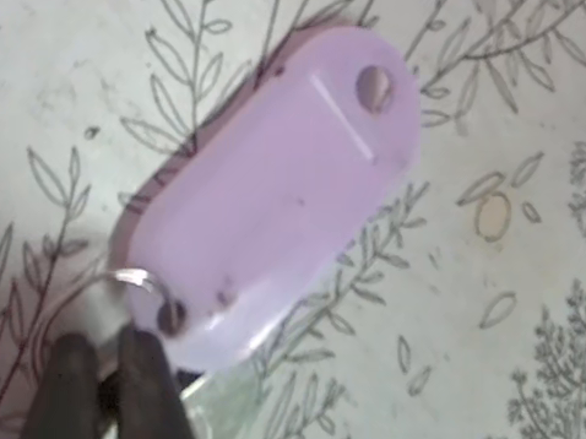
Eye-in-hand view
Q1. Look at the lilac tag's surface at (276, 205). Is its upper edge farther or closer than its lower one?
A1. closer

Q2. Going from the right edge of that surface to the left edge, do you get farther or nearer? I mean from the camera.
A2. nearer

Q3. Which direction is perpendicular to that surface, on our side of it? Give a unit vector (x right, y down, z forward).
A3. [0.57, 0.25, -0.78]

